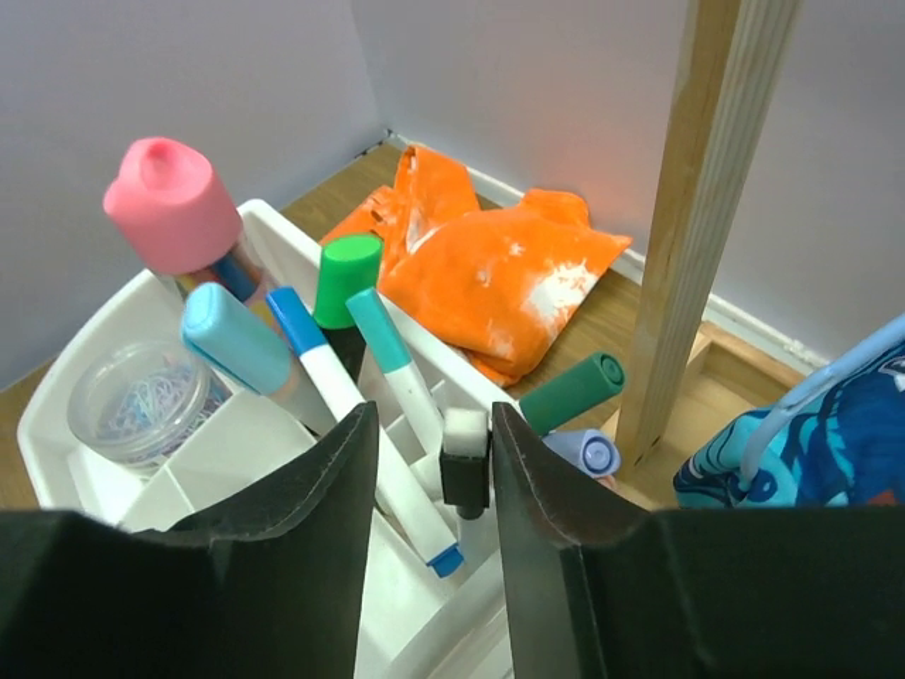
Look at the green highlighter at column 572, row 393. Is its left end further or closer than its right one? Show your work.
Ends: left column 525, row 419; right column 621, row 366
Axis, right to left (right, down, forward): x=-0.64, y=0.48, z=0.60
Result: Further.
